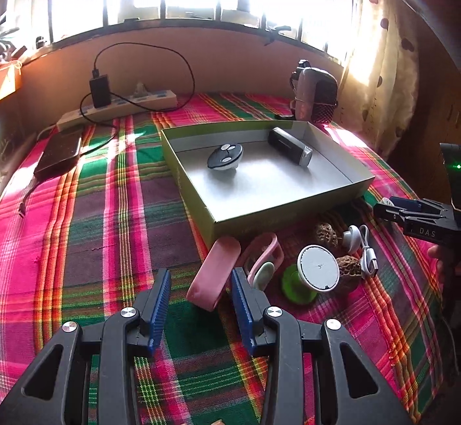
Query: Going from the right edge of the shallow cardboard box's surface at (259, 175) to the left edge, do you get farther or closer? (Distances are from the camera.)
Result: Closer
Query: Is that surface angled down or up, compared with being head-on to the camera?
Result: Up
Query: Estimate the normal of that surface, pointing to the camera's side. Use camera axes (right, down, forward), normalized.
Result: [0.16, -0.65, -0.74]
